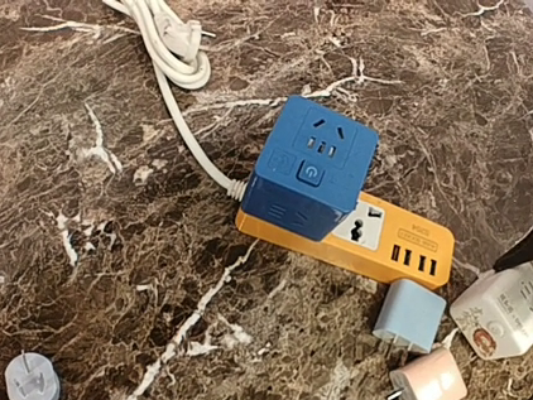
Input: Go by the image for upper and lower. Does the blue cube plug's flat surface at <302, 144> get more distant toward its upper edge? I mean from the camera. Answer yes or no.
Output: yes
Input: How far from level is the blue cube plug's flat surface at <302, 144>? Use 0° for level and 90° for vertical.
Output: 3 deg
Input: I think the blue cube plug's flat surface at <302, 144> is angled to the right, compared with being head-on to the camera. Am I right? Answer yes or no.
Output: yes
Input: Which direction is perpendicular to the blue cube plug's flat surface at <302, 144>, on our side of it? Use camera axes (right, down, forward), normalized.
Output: (0.17, -0.36, -0.92)
